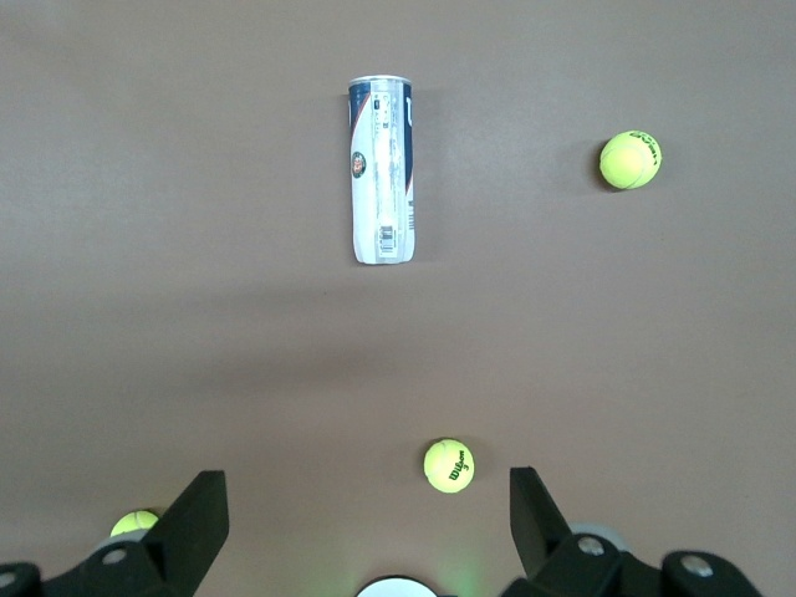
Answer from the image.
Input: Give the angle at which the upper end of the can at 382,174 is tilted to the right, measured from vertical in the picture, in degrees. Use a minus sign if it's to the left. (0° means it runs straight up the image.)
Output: 0
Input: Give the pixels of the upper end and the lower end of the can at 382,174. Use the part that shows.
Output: 383,76 and 381,264
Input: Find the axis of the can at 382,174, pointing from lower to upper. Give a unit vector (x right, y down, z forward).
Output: x=0.01, y=-0.98, z=-0.20
